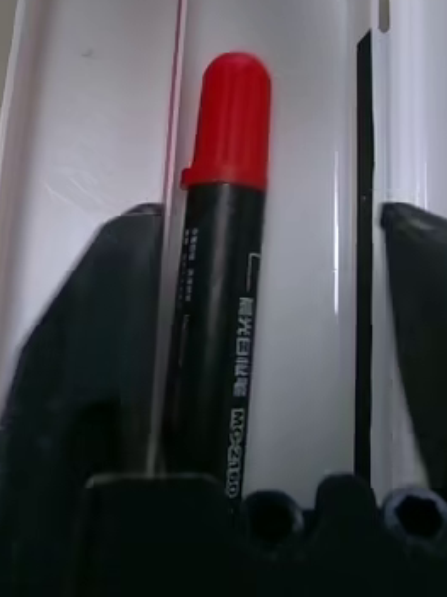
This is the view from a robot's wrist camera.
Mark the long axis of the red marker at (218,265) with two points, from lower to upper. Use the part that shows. (194,491) and (239,53)
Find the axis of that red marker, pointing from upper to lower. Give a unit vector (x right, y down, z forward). x=-0.10, y=0.99, z=-0.12
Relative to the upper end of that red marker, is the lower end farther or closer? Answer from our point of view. closer
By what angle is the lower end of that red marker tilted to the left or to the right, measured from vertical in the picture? 6° left
